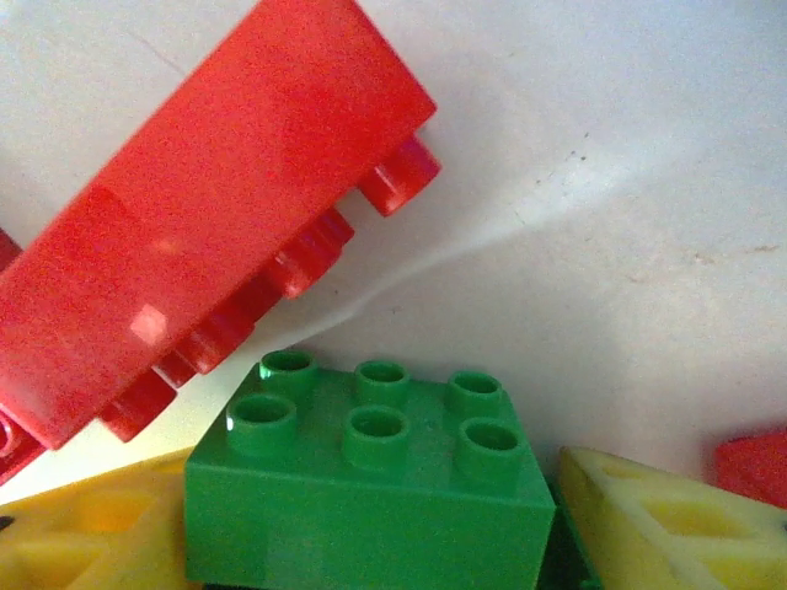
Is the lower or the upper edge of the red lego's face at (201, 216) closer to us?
upper
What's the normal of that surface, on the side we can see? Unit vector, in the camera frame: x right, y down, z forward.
(-0.04, 0.28, -0.96)
